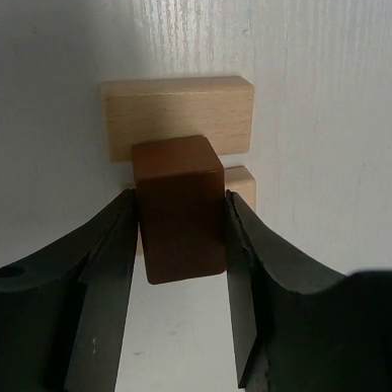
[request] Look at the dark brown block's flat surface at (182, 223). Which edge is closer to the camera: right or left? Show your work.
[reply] Normal (right, down, forward): [0.18, 0.50, -0.85]
Result: left
